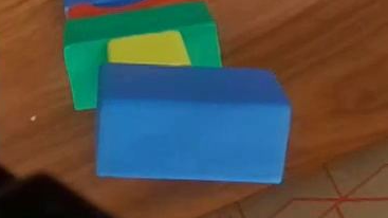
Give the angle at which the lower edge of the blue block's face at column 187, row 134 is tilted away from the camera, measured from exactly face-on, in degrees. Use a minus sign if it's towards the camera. 32
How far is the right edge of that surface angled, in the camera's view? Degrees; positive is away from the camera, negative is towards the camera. 0
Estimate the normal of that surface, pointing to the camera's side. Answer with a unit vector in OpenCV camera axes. (0.01, 0.50, -0.87)
